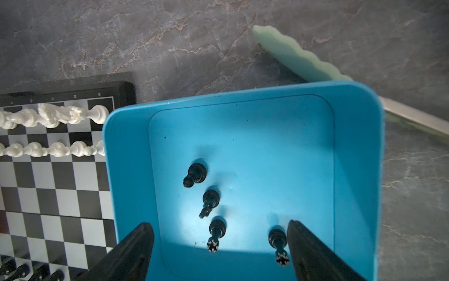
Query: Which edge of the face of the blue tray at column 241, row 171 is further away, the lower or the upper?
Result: the lower edge
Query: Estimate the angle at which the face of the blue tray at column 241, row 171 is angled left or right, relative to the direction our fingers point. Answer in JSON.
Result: {"direction": "left", "degrees": 12}
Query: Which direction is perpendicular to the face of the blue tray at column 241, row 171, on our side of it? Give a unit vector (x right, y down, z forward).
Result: x=-0.16, y=0.13, z=-0.98
